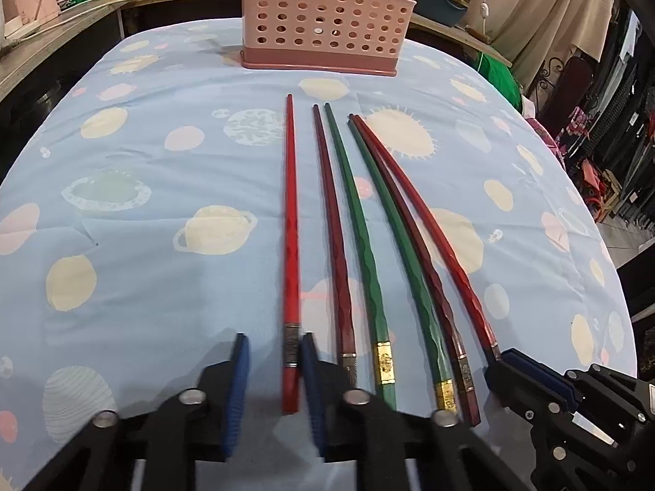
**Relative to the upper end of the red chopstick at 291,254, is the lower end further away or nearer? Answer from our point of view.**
Nearer

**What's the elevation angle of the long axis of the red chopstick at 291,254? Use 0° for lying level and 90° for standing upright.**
0°

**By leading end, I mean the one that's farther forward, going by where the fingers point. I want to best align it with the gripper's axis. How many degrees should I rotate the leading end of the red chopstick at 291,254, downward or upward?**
Turn it 47° down

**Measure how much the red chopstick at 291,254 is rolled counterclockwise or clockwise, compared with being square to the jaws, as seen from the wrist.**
2° CW

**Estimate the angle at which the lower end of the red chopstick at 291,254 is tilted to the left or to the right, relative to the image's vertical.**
0°

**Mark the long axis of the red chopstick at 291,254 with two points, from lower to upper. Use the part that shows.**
290,413 and 288,94

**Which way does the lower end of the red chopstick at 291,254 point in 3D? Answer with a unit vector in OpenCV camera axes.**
x=0.07, y=0.85, z=-0.52

